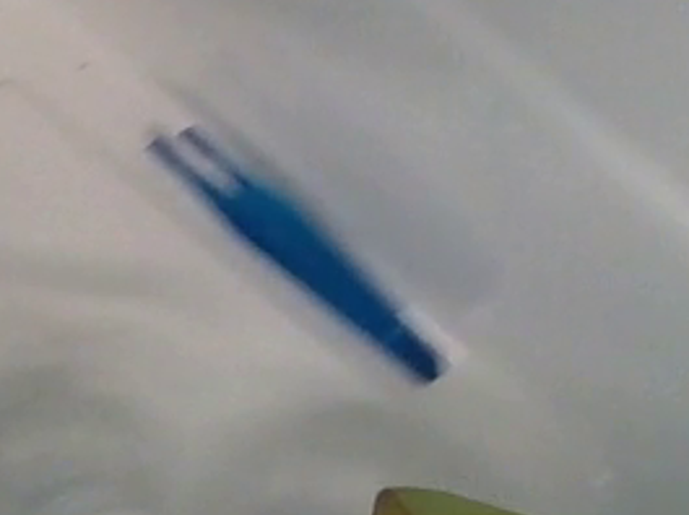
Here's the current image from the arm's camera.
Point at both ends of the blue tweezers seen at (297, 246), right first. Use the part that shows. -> (440, 373) and (163, 126)
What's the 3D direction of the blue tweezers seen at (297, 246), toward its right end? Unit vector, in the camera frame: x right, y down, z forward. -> x=0.71, y=0.65, z=0.26
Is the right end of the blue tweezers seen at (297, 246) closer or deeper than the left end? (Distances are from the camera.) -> Deeper.
